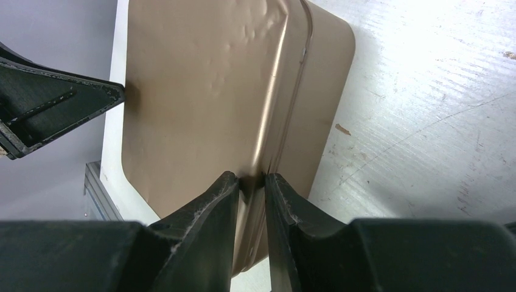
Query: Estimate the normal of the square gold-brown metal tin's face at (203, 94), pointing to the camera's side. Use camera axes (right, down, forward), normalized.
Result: (-0.67, 0.09, -0.74)
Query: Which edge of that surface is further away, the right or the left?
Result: the left edge
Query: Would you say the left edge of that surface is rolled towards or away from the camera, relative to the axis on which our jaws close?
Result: away from the camera
